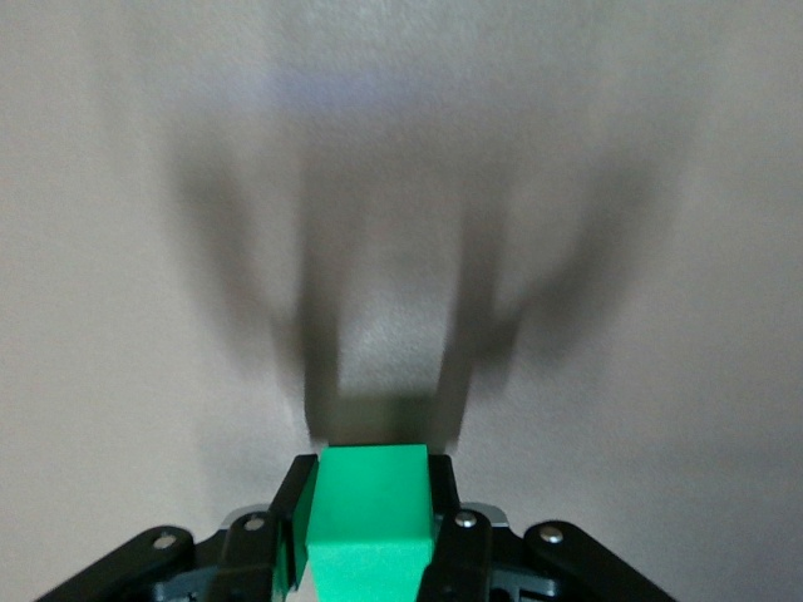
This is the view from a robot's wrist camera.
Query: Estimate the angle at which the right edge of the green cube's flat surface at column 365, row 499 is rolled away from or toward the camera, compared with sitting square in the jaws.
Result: 1 degree away
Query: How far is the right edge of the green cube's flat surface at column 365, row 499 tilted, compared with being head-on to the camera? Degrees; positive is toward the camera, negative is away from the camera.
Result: 3
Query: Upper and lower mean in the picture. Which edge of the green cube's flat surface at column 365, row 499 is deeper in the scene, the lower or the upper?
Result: upper
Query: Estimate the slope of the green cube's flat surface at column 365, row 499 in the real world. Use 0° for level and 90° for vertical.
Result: 89 degrees
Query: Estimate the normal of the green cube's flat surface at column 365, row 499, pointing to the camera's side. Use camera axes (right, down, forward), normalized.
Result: [0.00, -0.92, -0.40]
